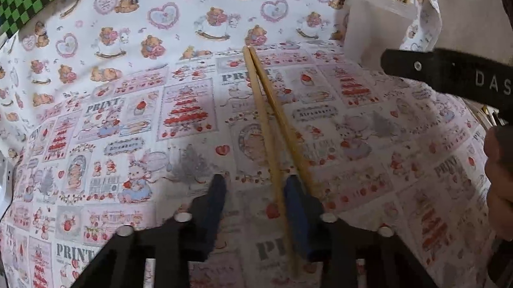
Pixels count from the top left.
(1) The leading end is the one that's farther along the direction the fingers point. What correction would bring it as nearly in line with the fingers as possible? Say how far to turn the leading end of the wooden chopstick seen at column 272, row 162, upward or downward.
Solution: turn it downward by 37 deg
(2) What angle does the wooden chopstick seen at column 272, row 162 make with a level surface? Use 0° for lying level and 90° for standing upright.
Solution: 1 deg
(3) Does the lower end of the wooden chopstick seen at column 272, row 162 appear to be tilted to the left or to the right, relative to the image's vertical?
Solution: to the right
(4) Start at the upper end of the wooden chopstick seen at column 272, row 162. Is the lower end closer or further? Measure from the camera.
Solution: closer
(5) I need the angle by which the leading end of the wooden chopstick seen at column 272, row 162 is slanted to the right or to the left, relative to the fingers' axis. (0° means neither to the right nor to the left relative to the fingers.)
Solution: to the left by 9 deg
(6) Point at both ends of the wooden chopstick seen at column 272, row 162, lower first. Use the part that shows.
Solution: column 295, row 277 and column 246, row 46
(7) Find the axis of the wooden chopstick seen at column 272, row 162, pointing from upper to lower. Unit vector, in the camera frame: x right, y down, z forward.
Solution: (0.14, 0.83, -0.54)
